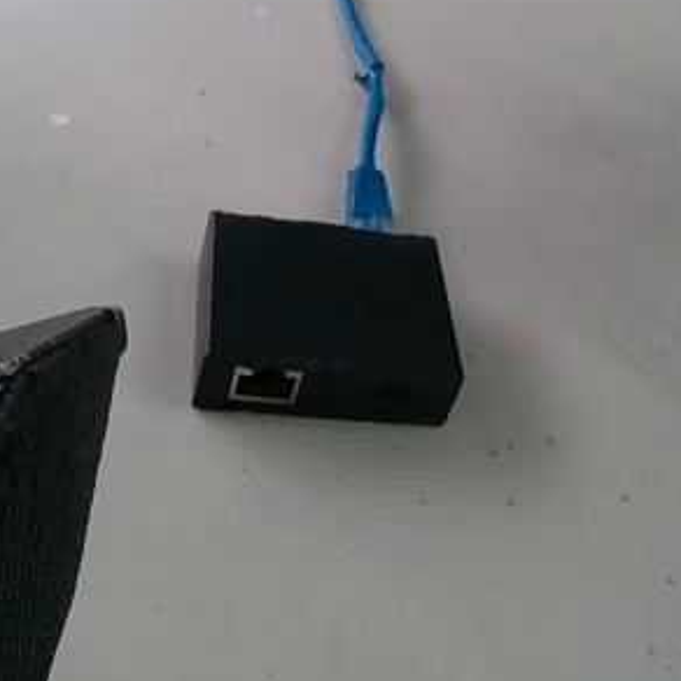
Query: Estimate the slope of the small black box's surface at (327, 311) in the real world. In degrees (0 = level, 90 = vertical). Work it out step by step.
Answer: Normal (right, down, forward): [0.27, -0.62, -0.73]
Up: [0.22, -0.64, -0.73]
Result: 3°.
